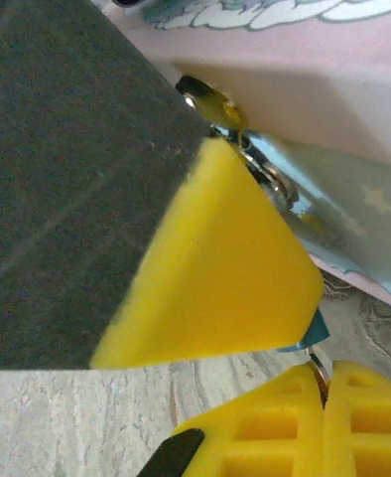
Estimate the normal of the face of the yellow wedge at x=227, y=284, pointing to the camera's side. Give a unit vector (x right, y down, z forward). x=0.57, y=0.22, z=-0.79
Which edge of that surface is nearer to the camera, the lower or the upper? upper
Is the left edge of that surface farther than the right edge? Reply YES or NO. NO
